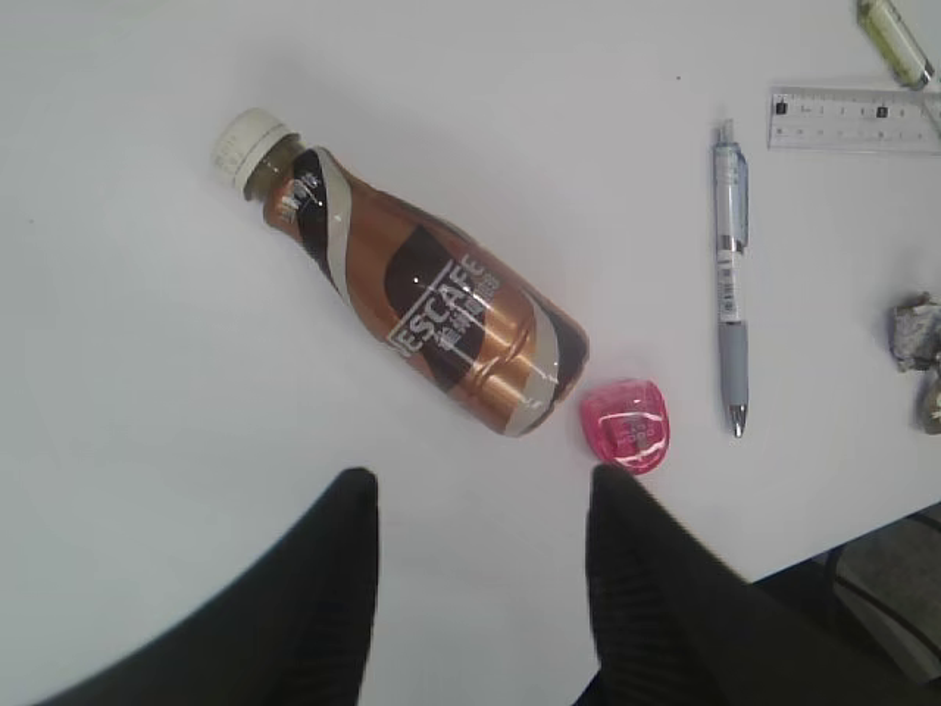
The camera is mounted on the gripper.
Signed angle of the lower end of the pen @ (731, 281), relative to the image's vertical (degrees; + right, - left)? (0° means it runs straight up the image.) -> 1
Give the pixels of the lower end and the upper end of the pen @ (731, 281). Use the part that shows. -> (735, 437) and (728, 121)
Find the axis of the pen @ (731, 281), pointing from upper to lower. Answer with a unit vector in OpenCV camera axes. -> [0.04, 1.00, 0.07]
